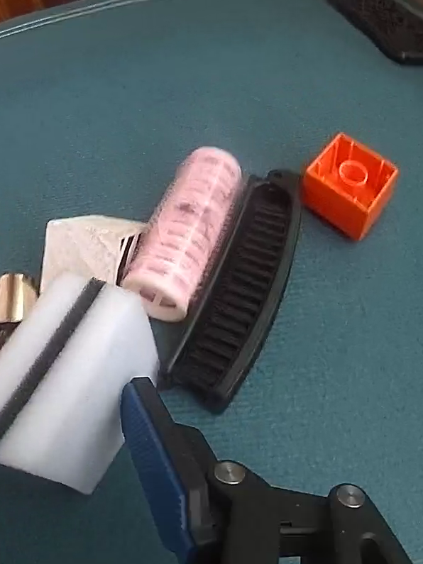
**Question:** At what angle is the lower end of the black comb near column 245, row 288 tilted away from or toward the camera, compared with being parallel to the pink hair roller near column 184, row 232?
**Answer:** Toward by 2°.

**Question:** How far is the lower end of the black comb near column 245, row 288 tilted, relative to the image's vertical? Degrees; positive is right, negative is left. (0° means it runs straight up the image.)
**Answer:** -20

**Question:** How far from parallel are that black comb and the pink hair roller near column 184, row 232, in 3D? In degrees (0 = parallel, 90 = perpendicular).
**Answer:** 2°.

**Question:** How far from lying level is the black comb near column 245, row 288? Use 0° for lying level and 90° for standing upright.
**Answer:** 1°.

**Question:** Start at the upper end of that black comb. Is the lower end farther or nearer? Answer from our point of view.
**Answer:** Nearer.

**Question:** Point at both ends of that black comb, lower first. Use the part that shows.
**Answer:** column 196, row 403 and column 283, row 169

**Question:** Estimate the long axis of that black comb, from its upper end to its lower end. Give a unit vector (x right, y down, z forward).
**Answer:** x=-0.35, y=0.78, z=-0.53

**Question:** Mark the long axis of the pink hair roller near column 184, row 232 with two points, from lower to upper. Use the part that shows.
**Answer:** column 143, row 312 and column 222, row 150

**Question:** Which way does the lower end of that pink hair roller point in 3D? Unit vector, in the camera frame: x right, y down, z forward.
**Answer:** x=-0.36, y=0.79, z=-0.50

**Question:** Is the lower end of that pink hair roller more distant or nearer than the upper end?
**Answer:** Nearer.

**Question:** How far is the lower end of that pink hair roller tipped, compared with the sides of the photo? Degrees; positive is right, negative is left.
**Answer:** -26

